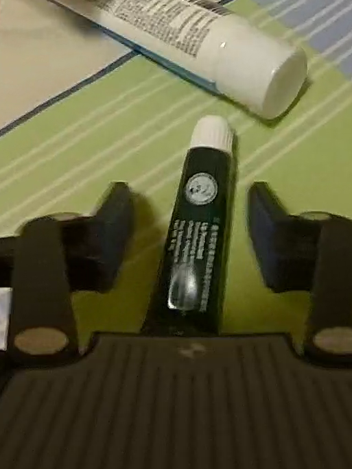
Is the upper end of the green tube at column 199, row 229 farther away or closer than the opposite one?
farther away
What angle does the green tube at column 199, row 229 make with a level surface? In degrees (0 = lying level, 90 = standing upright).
2°
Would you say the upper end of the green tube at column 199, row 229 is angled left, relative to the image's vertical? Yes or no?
no
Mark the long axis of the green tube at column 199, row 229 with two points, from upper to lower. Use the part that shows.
column 216, row 116 and column 182, row 340
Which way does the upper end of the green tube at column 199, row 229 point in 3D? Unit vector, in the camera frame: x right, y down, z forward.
[0.16, -0.93, 0.34]
